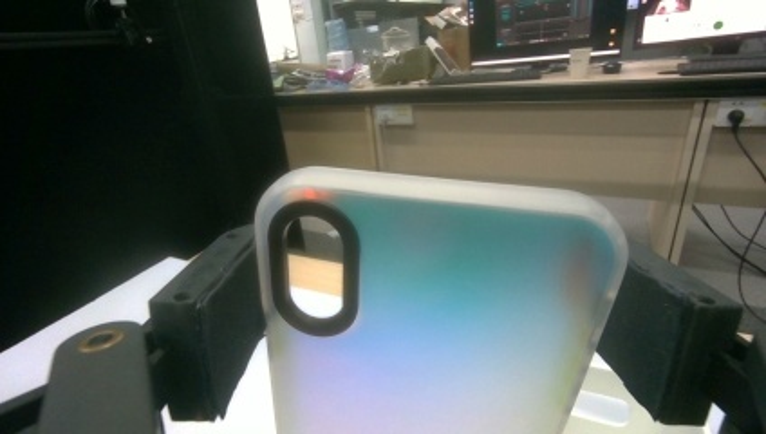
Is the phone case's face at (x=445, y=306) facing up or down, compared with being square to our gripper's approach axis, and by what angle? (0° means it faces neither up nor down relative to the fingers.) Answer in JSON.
{"direction": "down", "degrees": 5}
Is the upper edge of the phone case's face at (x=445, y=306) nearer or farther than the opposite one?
Nearer.
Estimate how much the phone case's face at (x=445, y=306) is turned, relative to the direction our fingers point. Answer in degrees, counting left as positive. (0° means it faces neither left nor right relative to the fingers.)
5
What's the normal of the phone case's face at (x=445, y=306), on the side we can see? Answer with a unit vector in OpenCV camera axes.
[-0.09, 0.39, -0.92]
